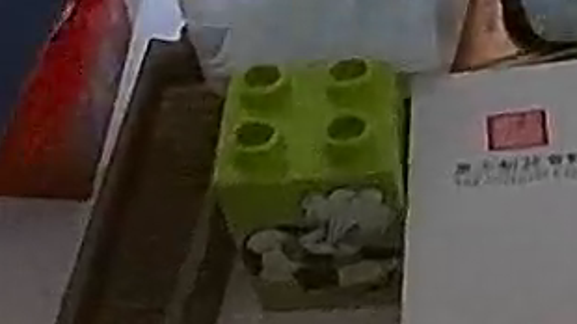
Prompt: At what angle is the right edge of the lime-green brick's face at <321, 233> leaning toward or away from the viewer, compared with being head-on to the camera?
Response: Toward by 5 degrees

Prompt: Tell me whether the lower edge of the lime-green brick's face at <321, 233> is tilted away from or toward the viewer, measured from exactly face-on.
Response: Away

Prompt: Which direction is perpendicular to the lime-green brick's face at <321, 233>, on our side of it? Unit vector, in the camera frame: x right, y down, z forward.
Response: x=-0.08, y=0.68, z=-0.73

